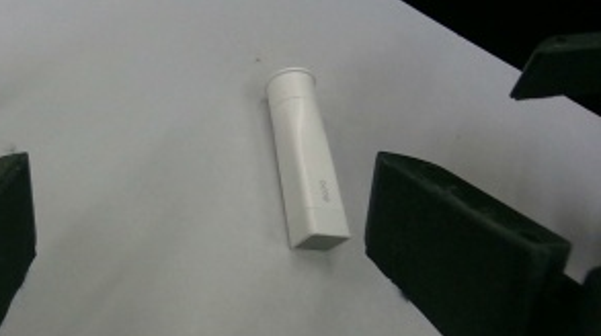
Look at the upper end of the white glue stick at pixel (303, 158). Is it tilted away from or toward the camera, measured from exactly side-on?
away from the camera
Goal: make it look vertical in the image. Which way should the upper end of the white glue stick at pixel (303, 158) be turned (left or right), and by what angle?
turn it right by 11 degrees
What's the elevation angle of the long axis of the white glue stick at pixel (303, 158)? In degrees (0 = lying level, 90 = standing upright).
4 degrees
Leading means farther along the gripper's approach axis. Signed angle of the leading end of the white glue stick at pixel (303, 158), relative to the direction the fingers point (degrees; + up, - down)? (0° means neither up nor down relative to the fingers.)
42
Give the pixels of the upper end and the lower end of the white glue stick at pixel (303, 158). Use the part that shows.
(286, 68) and (320, 249)
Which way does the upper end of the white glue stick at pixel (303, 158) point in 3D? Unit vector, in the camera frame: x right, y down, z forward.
x=-0.15, y=-0.89, z=0.44
